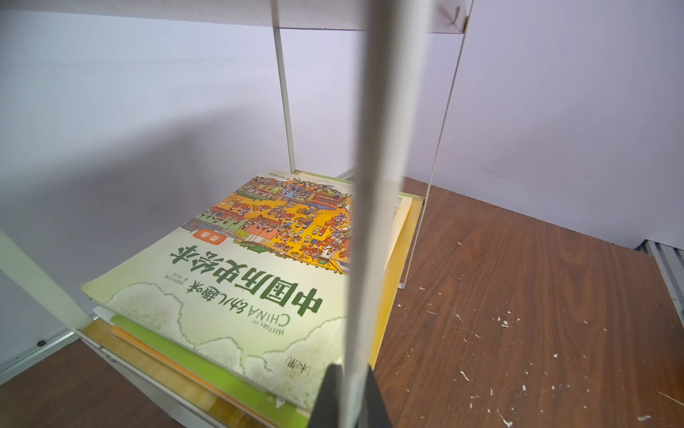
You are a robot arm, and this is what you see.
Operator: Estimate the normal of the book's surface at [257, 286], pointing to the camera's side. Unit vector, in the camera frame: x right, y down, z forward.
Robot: (0.00, -0.80, -0.60)
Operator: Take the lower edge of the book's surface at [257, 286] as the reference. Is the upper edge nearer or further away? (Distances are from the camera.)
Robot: further away
